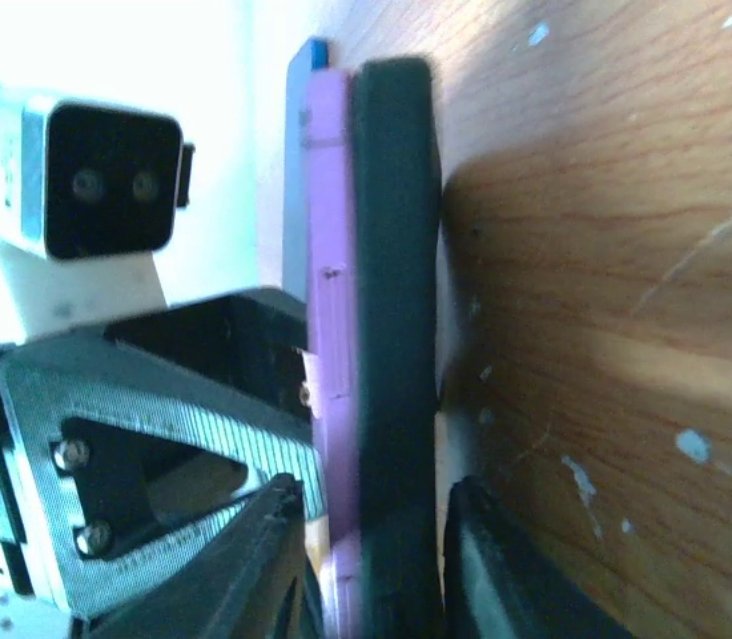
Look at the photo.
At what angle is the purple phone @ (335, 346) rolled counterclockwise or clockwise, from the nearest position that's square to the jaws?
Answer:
1 degree counterclockwise
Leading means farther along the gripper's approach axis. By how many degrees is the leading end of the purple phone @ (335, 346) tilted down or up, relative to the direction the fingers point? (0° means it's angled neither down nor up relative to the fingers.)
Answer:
67 degrees up
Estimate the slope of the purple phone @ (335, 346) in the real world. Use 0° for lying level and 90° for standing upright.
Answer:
1 degree
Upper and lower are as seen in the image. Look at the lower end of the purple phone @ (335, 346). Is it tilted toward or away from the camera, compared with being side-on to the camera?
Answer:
away
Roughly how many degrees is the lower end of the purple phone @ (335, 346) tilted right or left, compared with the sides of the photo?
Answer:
2 degrees right
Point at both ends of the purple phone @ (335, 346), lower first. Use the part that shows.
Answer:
(346, 638) and (326, 69)
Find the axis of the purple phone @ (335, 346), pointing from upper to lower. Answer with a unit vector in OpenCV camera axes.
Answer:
(0.03, 1.00, 0.09)
